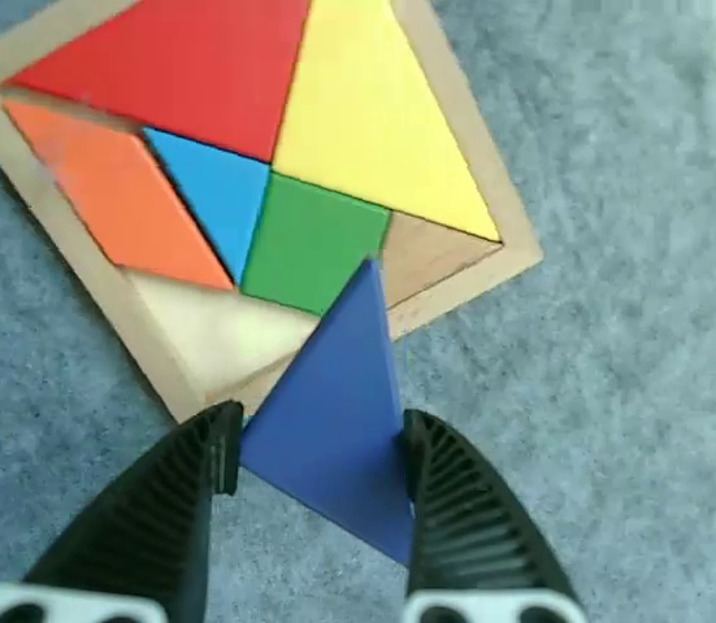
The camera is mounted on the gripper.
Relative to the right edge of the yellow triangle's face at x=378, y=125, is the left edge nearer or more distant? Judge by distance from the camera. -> nearer
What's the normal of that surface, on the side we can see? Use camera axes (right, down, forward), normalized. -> x=0.19, y=0.21, z=-0.96
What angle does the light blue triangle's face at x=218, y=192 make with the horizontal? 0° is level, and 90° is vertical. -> 1°
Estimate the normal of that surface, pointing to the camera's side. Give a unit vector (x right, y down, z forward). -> x=0.16, y=0.24, z=-0.96
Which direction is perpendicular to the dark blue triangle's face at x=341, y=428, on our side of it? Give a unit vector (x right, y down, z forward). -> x=0.08, y=0.15, z=-0.99
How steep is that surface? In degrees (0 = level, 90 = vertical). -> 7°
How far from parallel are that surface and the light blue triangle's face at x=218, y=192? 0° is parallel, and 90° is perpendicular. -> 7°
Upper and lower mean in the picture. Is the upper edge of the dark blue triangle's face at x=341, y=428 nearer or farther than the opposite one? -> nearer
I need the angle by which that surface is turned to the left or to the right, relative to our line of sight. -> right by 3°
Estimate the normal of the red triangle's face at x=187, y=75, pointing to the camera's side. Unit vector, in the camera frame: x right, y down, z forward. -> x=0.16, y=0.20, z=-0.97
